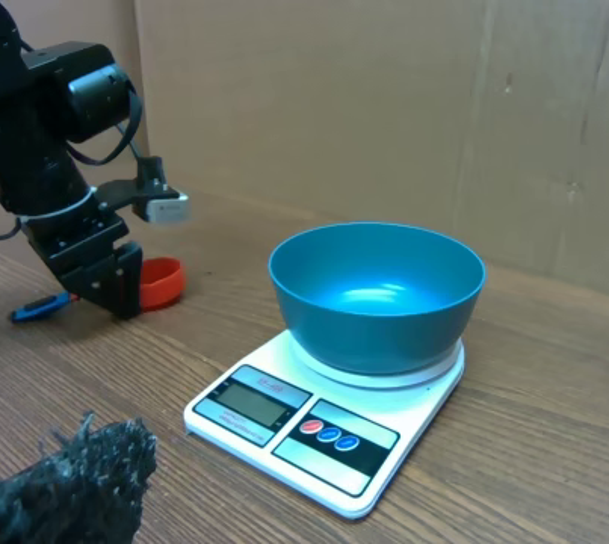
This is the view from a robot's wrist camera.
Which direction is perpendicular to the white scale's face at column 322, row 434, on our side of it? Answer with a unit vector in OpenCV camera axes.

x=-0.07, y=-0.86, z=-0.51

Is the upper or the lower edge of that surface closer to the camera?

The lower edge.

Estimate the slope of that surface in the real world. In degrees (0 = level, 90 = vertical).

7 deg.

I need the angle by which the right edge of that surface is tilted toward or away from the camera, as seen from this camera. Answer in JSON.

{"direction": "toward", "degrees": 5}

